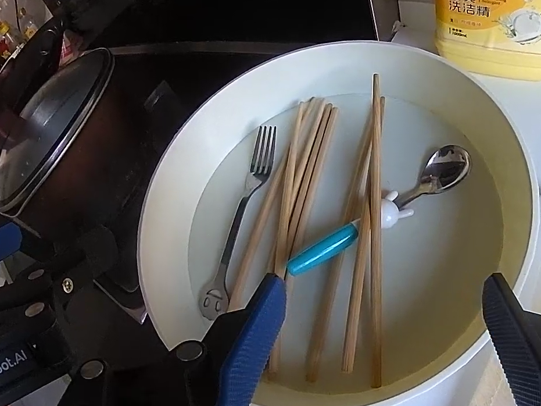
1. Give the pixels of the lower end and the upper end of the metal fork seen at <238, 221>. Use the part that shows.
<207, 318> and <276, 127>
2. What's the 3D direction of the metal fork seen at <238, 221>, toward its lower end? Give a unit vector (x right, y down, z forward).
[-0.33, 0.88, -0.34]
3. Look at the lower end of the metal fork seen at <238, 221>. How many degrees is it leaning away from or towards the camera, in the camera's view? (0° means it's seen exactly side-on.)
towards the camera by 16°
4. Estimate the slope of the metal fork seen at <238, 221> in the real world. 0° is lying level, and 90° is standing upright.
0°
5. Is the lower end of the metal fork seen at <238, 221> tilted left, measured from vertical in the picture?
yes
